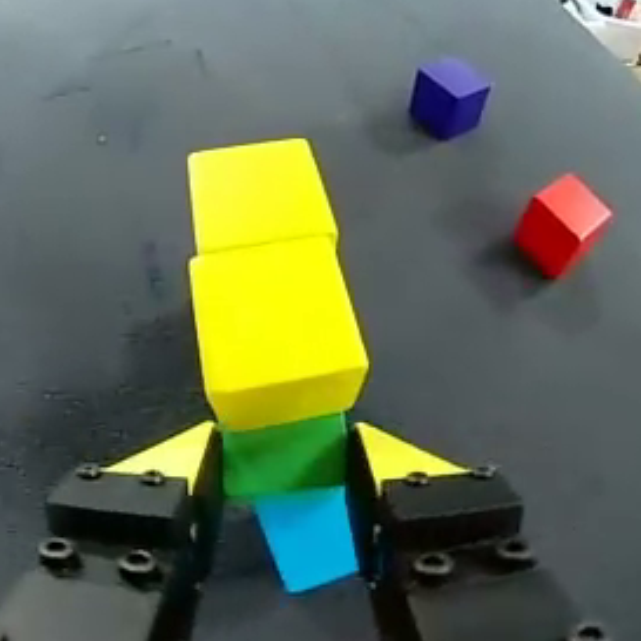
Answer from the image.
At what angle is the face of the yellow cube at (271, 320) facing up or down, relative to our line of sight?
26° up
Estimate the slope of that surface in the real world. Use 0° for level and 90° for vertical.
1°
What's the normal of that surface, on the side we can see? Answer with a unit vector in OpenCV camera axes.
(0.06, -0.44, -0.90)
